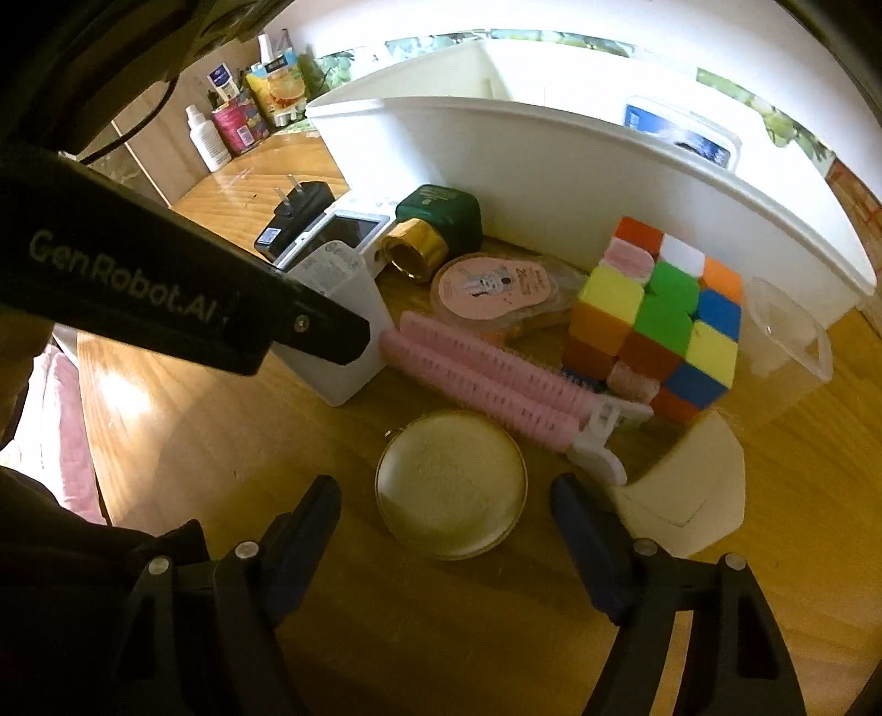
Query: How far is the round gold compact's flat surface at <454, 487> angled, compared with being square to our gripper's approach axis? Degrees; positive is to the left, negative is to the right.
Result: 9
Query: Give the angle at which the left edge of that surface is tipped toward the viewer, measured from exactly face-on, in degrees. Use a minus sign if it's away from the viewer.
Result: -6
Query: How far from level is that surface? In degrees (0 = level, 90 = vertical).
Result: 4°
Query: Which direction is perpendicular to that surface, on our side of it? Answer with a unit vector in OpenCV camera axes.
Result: x=-0.14, y=-0.42, z=-0.89
